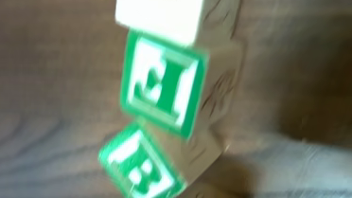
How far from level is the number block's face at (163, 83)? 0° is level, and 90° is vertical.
1 degree
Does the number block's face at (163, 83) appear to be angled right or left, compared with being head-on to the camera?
left
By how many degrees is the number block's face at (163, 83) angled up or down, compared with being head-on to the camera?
15 degrees down
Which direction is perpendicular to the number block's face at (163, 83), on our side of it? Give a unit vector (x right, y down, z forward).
[-0.54, 0.25, -0.80]
